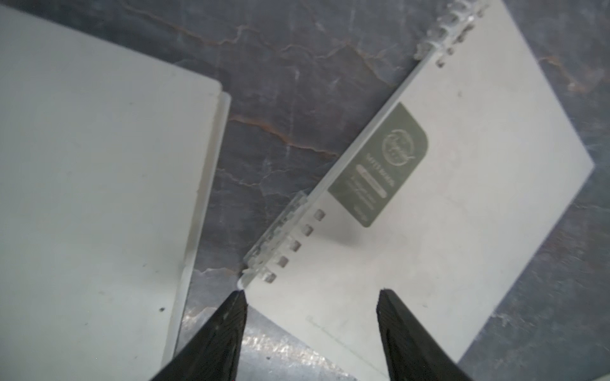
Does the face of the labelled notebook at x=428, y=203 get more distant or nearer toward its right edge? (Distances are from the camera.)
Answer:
more distant
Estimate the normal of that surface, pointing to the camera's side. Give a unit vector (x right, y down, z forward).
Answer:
x=0.18, y=0.12, z=-0.98
